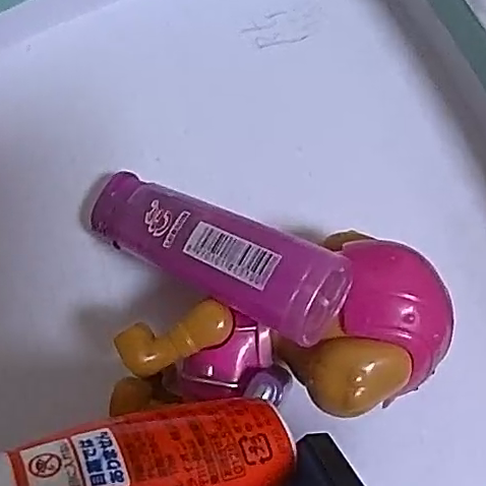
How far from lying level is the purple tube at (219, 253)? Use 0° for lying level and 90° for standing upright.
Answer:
22°
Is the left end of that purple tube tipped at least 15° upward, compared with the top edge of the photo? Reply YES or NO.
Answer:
YES
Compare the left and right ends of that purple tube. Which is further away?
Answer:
left
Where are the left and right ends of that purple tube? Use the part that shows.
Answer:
(97, 195) and (339, 313)
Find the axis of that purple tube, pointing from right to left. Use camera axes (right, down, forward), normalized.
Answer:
x=-0.75, y=-0.34, z=0.56
